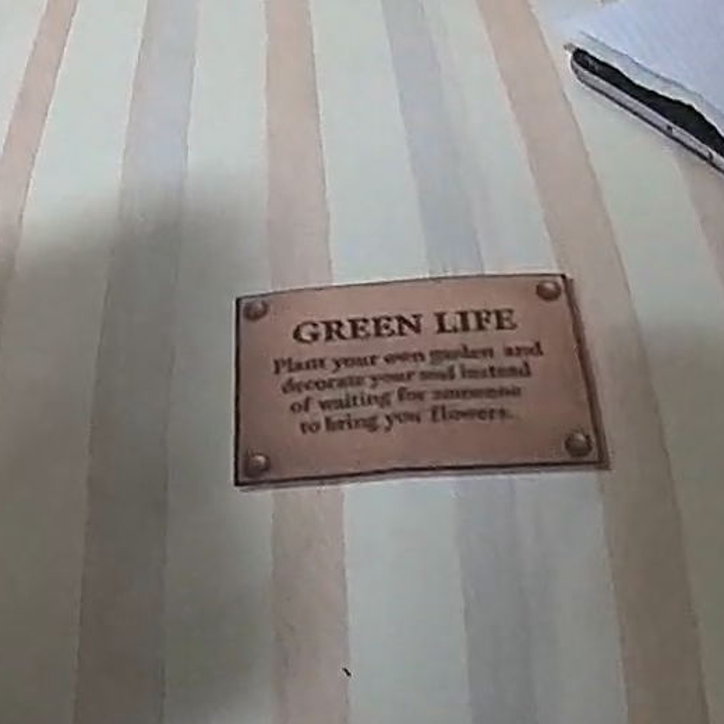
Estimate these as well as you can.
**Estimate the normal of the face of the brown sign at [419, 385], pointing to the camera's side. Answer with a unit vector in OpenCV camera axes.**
[-0.09, -0.55, -0.83]

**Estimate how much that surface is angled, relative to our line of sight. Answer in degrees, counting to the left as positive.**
2

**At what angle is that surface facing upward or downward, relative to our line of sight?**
Upward by 32°

